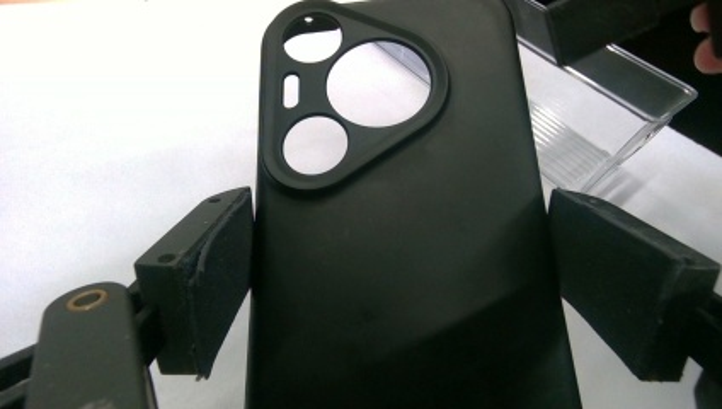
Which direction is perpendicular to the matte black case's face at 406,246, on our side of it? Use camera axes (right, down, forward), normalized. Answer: x=-0.06, y=-0.25, z=-0.97
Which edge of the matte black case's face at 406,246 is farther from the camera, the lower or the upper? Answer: The upper edge.
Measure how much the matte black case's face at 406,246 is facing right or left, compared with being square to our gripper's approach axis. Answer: 4 degrees left.
